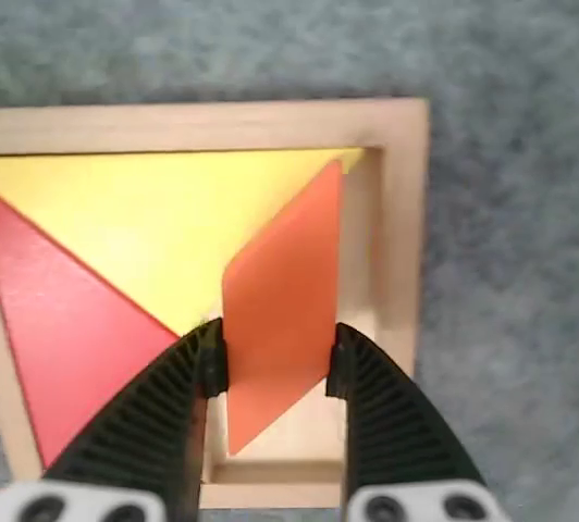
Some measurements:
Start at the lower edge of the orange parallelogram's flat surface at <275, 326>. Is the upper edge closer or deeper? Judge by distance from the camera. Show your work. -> Normal (right, down, forward): (0.00, 0.37, -0.93)
Result: closer
